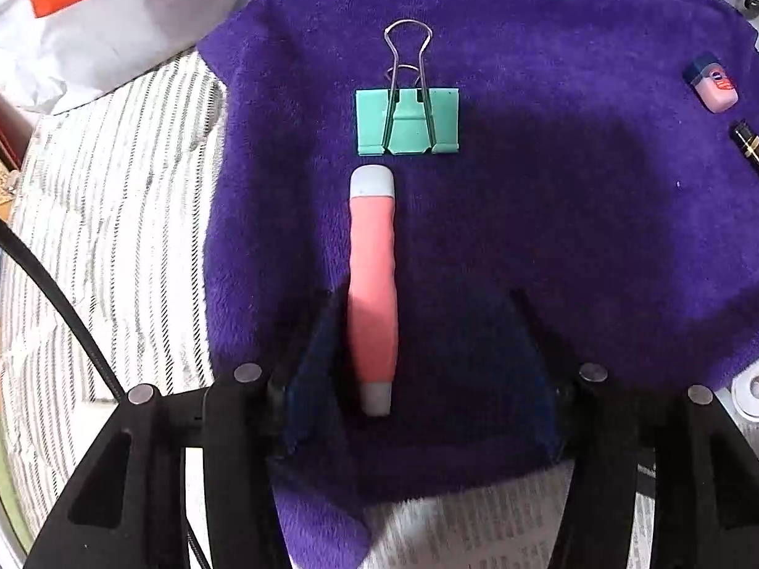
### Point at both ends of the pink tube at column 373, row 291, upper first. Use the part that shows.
column 373, row 165 and column 377, row 417

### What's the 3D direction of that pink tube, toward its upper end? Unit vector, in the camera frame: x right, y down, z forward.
x=-0.01, y=-0.97, z=0.23

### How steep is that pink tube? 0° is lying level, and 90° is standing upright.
1 degree

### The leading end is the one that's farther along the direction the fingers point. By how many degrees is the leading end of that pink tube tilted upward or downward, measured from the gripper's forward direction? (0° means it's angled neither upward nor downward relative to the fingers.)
upward by 49 degrees

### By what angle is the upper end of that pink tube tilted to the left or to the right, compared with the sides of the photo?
to the left by 1 degree

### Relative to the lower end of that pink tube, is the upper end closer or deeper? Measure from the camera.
deeper

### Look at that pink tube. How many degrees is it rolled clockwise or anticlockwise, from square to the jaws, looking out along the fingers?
anticlockwise by 4 degrees

